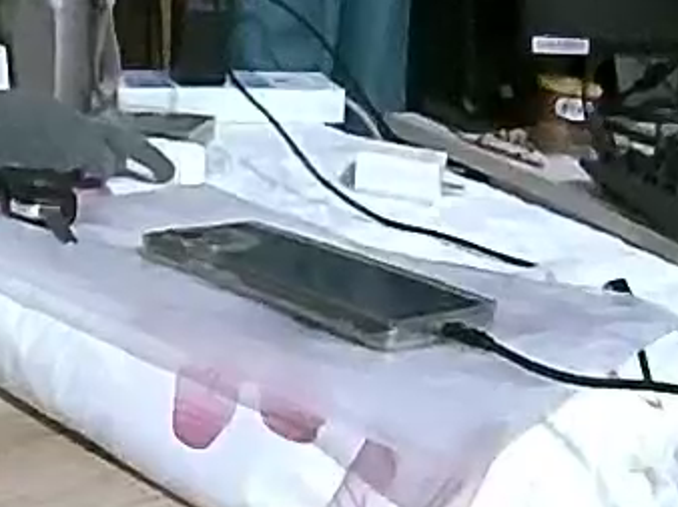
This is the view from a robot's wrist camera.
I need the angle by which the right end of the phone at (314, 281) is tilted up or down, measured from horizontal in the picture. down by 17 deg
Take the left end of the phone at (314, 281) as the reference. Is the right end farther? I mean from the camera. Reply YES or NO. NO
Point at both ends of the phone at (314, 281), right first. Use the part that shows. (481, 333) and (145, 231)
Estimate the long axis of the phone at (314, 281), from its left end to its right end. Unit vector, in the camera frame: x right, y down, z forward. [0.79, 0.22, -0.57]
